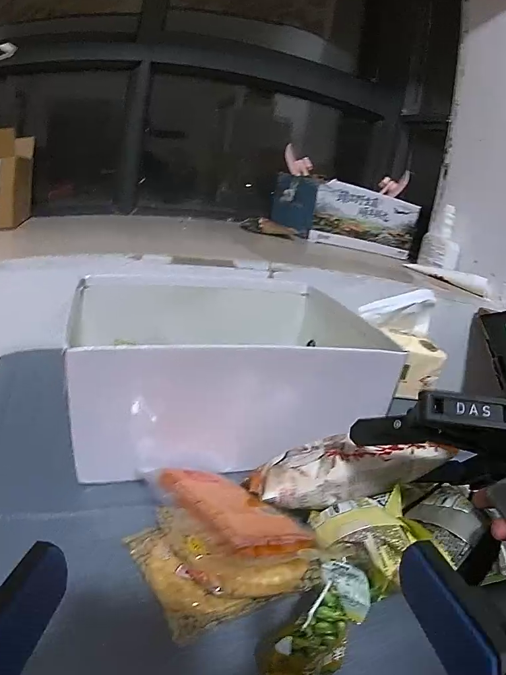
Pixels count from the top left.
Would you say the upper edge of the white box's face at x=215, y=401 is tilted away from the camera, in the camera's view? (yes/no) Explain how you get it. Normal (right, down, forward): x=0.33, y=0.40, z=-0.85
Result: no
